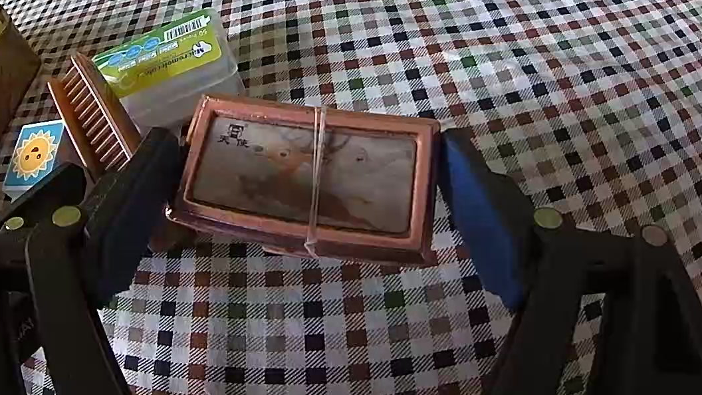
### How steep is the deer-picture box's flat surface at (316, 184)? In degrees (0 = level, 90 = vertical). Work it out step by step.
Normal (right, down, forward): [-0.01, -0.24, -0.97]
Up: [-0.10, -0.41, -0.91]
Result: 12°.

